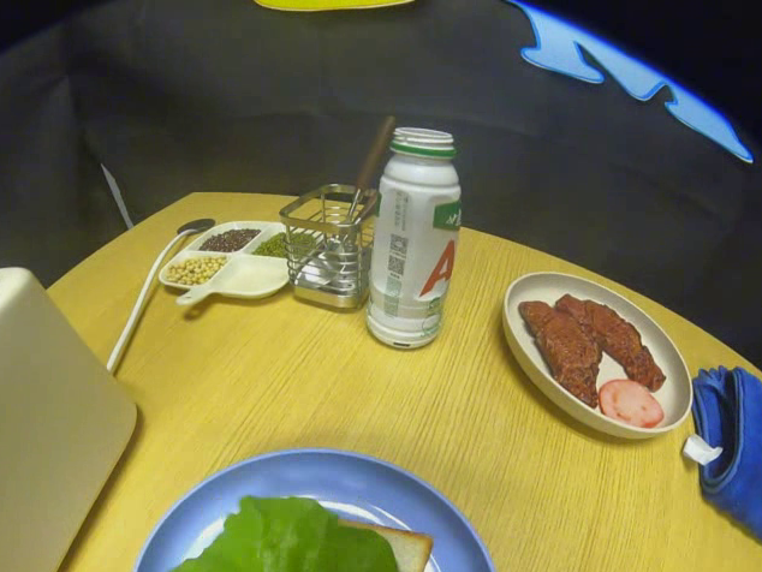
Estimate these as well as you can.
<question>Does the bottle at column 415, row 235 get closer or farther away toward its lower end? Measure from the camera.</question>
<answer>farther away</answer>
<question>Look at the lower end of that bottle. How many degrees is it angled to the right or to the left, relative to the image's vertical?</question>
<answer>left by 8 degrees</answer>
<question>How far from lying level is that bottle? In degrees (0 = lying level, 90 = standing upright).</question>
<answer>81 degrees</answer>
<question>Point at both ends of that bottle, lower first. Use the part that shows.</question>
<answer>column 396, row 347 and column 426, row 129</answer>
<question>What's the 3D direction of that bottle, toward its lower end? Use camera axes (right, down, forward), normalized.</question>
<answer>(-0.10, 0.88, 0.47)</answer>
